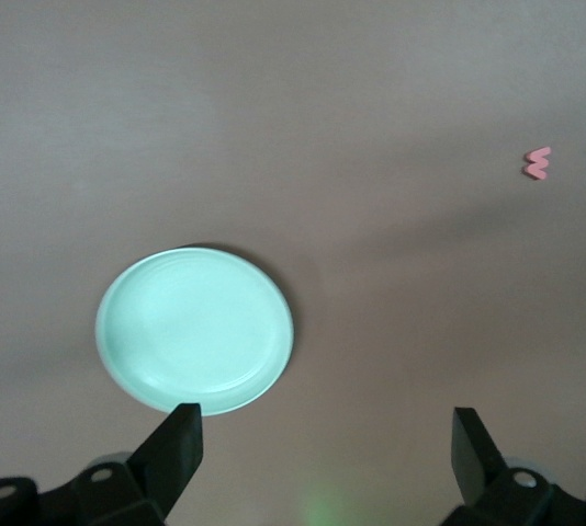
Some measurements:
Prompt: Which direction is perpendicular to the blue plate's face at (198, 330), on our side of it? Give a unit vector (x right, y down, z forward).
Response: x=0.01, y=0.28, z=-0.96

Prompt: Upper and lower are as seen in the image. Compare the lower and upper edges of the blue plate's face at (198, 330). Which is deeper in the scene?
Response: The lower edge

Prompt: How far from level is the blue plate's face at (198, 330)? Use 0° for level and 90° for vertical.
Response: 1°

